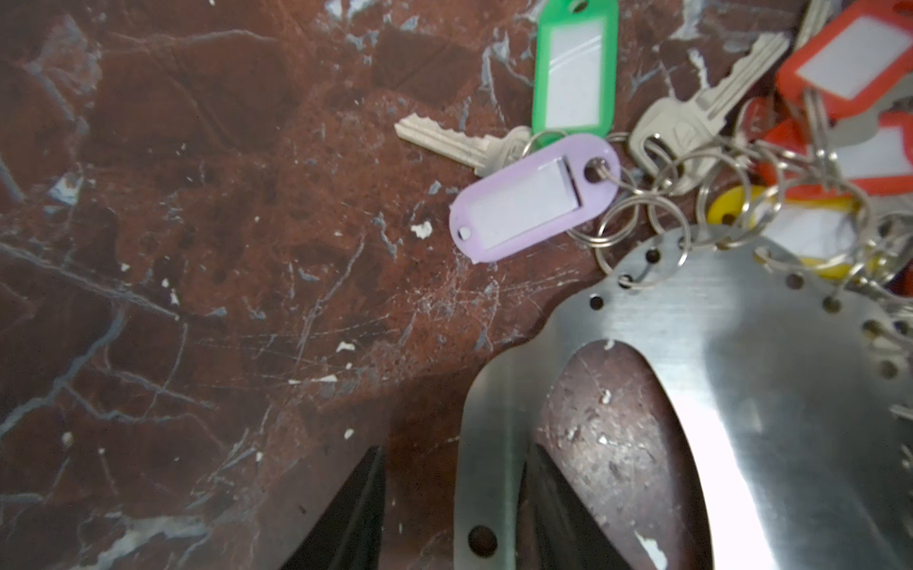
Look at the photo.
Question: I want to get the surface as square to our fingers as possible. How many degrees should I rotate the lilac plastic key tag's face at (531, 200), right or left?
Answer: Turn it right by 8 degrees

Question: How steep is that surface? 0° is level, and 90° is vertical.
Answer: 8 degrees

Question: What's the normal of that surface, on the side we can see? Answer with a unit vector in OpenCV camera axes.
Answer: [-0.11, 0.13, -0.99]

